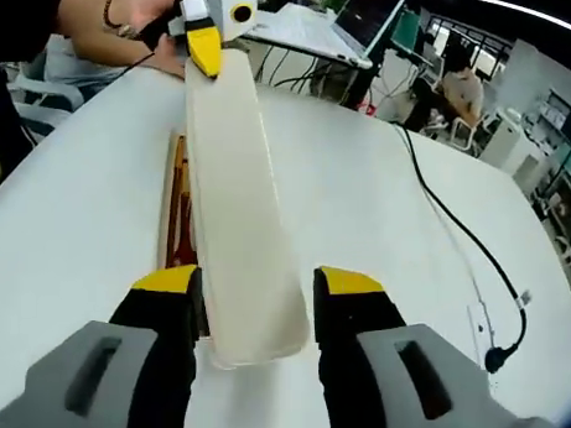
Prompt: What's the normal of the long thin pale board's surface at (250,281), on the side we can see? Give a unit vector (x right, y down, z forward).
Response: (0.22, -0.29, -0.93)

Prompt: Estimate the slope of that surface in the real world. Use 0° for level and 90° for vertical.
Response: 22 degrees

